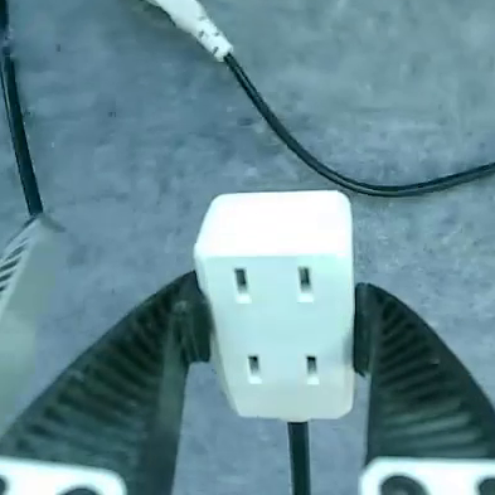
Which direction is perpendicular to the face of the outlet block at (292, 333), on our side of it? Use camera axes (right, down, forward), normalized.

[-0.13, 0.57, -0.81]

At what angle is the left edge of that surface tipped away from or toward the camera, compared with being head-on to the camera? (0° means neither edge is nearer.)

Away by 5 degrees.

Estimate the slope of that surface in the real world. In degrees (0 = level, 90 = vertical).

21 degrees.

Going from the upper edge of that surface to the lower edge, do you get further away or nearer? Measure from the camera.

Further away.

